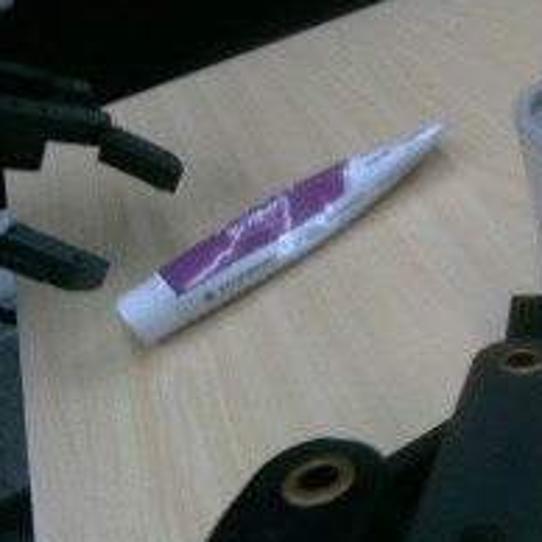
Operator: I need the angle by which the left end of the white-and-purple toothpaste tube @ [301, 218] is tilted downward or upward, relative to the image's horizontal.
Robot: 32 degrees down
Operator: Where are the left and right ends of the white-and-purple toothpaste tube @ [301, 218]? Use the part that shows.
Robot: [129, 326] and [445, 128]
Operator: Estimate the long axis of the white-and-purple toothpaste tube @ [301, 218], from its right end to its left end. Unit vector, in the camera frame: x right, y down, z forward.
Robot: [-0.82, 0.58, -0.03]
